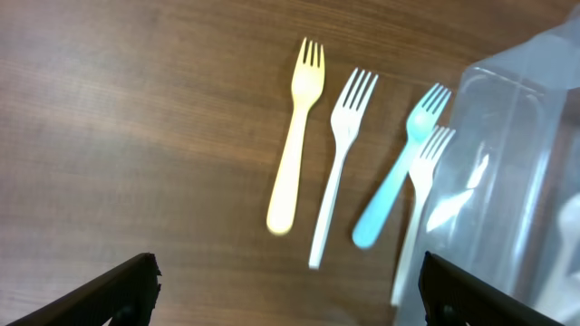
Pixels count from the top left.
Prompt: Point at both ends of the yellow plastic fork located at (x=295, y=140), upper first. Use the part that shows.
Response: (x=314, y=40) and (x=277, y=235)

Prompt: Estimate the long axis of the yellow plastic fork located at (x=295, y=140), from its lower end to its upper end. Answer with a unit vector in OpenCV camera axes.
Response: [0.19, -0.98, -0.01]

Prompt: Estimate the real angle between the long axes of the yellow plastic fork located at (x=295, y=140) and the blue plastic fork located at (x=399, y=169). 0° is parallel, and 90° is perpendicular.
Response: 18 degrees

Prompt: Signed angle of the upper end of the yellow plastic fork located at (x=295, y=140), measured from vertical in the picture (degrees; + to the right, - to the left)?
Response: 11

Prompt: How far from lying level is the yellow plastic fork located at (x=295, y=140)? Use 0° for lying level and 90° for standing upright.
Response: 1 degree

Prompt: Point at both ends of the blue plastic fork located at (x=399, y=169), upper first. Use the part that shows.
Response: (x=441, y=84) and (x=359, y=247)

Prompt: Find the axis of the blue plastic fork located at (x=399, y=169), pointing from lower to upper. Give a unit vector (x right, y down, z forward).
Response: [0.47, -0.88, 0.08]

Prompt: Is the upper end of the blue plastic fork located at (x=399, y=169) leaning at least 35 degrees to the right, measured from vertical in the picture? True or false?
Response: false

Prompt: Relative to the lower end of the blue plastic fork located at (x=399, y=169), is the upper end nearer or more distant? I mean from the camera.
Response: more distant

